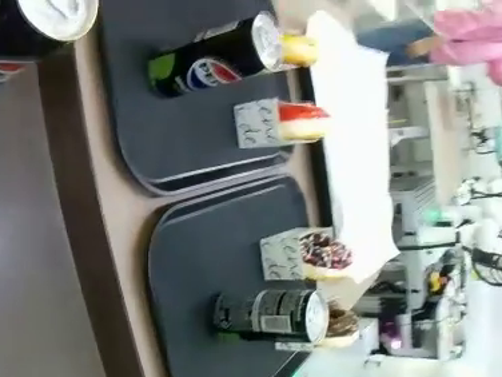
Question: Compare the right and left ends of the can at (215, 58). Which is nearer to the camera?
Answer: the right end

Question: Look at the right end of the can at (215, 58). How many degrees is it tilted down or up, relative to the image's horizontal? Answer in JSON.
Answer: {"direction": "up", "degrees": 19}

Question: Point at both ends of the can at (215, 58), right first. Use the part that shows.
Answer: (282, 37) and (150, 83)

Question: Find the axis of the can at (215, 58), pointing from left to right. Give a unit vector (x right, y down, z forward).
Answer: [0.87, -0.17, -0.46]

